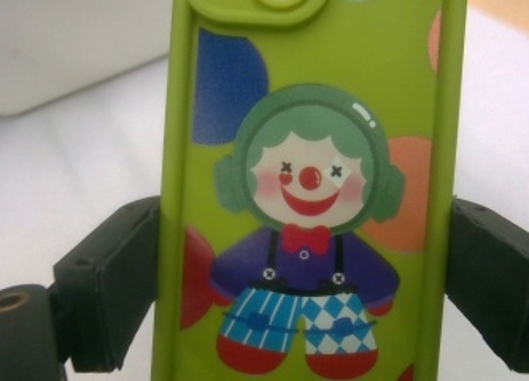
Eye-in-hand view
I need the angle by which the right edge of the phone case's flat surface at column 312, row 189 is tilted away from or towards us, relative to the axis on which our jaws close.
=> 2° towards us
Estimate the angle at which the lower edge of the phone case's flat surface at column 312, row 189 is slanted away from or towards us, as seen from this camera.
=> 1° away from us
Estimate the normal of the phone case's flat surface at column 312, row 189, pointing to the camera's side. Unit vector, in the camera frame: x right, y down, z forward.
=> [-0.03, 0.03, -1.00]
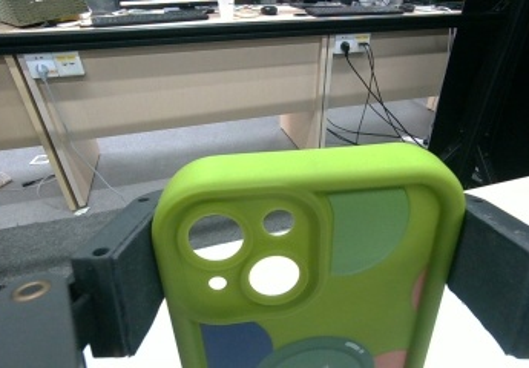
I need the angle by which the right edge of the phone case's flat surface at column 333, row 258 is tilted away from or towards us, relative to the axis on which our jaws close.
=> 5° away from us
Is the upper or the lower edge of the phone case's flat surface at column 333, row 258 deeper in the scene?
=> the lower edge
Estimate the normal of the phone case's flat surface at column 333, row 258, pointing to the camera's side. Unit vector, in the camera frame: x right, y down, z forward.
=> [0.05, 0.36, -0.93]
